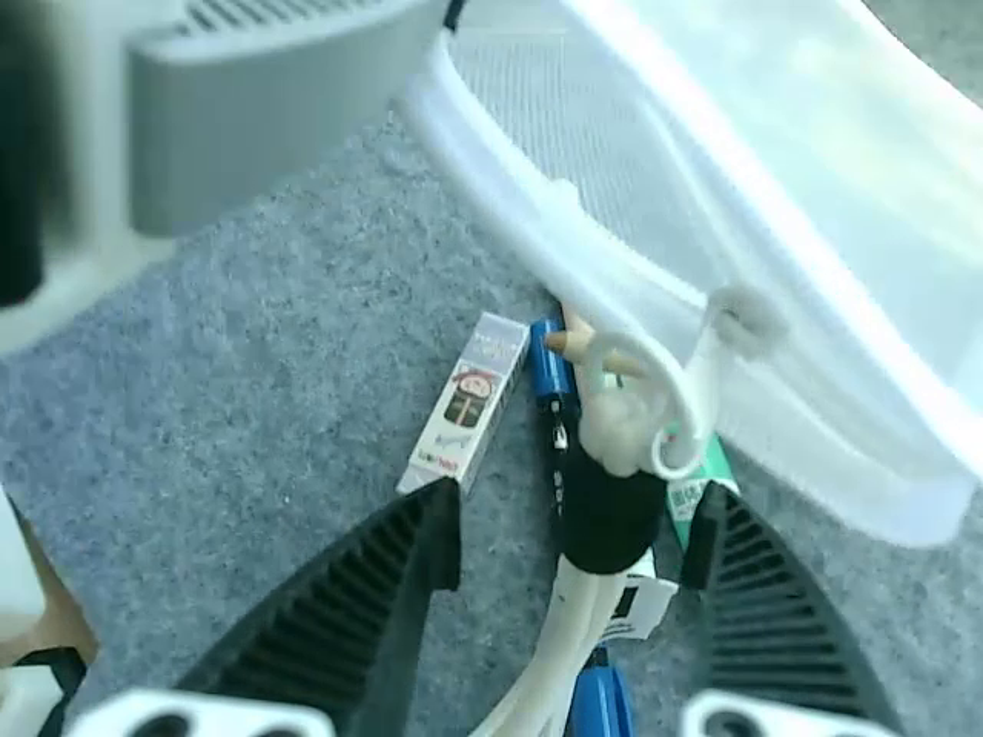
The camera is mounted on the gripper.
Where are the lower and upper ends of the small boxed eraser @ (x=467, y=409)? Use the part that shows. (x=424, y=504) and (x=509, y=317)
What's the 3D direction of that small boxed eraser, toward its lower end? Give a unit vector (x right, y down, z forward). [-0.38, 0.85, -0.37]
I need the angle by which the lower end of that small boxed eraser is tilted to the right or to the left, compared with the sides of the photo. 24° to the left
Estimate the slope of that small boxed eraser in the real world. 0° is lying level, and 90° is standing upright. 1°
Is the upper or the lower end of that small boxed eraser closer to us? the lower end
